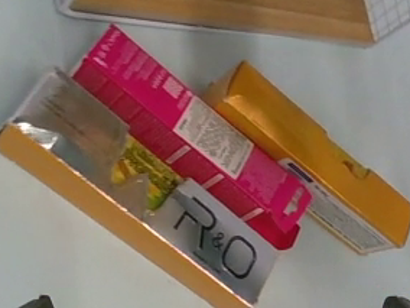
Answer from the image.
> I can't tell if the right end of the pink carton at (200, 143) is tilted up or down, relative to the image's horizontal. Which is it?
down
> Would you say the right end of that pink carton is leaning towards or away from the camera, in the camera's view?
away from the camera
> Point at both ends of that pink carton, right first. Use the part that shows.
(305, 228) and (88, 54)
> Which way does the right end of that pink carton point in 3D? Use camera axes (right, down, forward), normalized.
[0.76, 0.60, 0.23]
